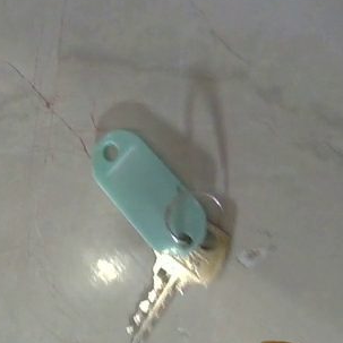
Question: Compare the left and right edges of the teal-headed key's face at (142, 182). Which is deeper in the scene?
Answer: The left edge

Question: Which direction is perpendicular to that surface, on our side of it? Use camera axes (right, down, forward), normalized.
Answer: (-0.40, 0.00, -0.92)

